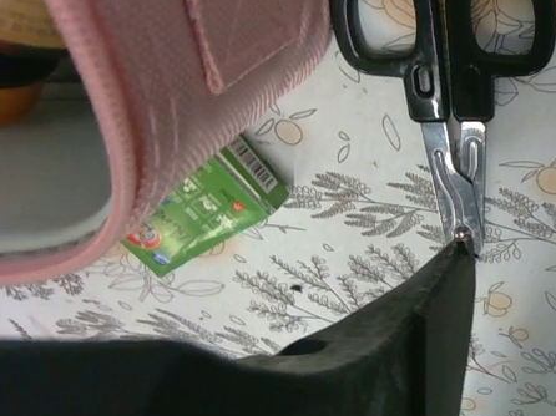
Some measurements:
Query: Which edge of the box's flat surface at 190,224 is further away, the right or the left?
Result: left
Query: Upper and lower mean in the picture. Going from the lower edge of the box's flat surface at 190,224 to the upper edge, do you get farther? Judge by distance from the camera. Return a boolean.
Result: false
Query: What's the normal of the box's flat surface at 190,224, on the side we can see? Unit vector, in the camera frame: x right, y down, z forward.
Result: [-0.42, 0.53, -0.74]
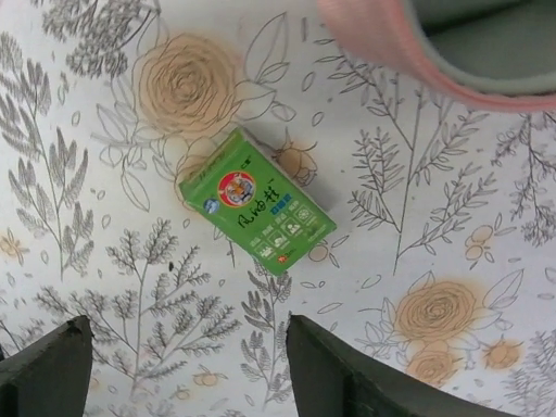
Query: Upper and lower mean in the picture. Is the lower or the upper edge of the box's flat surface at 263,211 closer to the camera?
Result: upper
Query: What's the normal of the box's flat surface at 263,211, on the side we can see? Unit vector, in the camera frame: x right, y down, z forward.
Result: [0.21, 0.41, -0.89]
